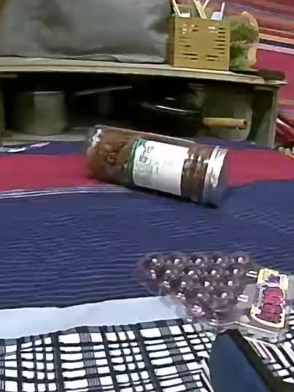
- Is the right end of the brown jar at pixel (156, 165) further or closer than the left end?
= Closer.
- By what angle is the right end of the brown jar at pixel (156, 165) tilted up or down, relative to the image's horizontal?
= Down by 14°.
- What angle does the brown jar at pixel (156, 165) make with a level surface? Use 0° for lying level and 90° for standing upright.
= 1°.
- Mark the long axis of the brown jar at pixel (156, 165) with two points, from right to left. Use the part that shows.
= (227, 183) and (85, 148)
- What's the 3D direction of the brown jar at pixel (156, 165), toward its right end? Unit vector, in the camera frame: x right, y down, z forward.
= (0.90, 0.25, -0.36)
